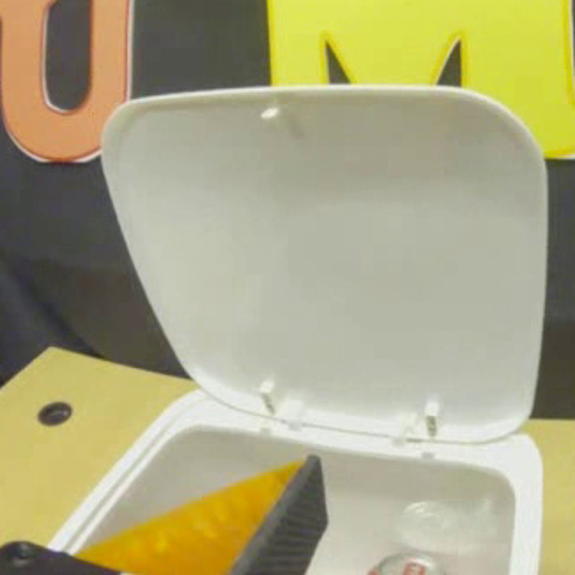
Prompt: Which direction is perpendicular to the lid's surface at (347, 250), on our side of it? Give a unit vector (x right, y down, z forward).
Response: x=-0.33, y=0.61, z=-0.72

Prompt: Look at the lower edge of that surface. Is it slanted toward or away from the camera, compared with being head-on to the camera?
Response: away from the camera

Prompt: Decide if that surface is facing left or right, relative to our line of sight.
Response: left

